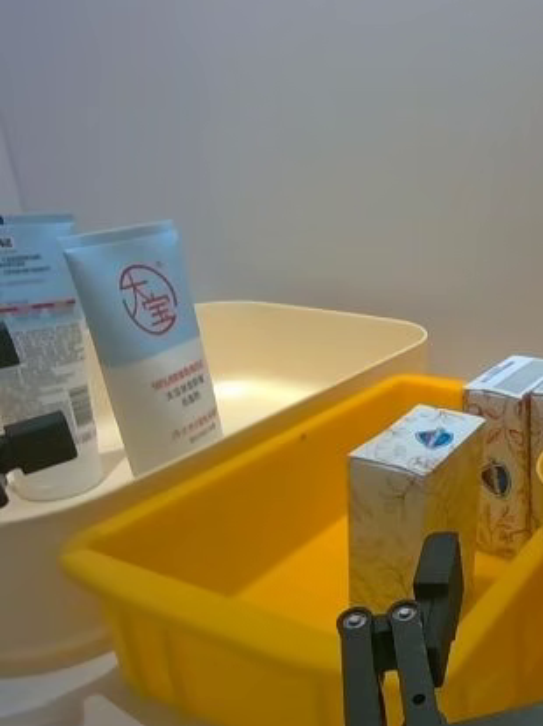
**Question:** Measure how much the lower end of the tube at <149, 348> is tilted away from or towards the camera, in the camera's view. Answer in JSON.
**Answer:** {"direction": "away", "degrees": 4}

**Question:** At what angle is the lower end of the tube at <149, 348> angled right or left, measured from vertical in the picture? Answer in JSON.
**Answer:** {"direction": "right", "degrees": 14}

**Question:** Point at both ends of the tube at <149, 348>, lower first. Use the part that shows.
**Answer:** <178, 465> and <118, 224>

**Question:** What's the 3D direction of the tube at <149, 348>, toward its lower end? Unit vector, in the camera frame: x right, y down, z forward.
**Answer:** (0.18, 0.98, 0.11)

